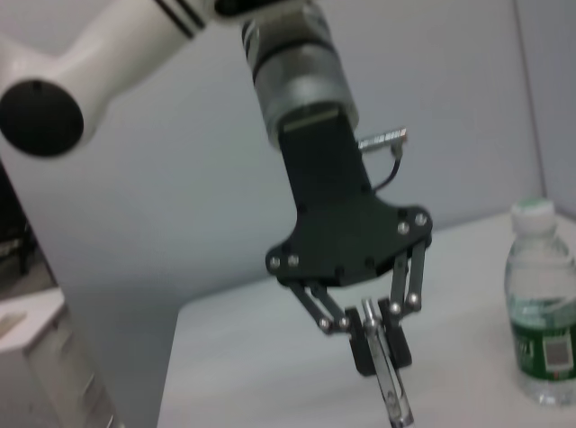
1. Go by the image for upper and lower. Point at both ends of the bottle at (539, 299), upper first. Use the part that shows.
(533, 200) and (545, 404)
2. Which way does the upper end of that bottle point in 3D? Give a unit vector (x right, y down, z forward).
(-0.14, -0.97, -0.19)
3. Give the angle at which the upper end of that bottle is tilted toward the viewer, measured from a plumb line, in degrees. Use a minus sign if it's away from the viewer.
-8
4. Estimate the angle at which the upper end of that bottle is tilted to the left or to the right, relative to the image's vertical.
Left by 3°
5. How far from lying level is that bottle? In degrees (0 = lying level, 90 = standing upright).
81°
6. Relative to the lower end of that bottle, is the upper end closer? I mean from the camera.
Yes
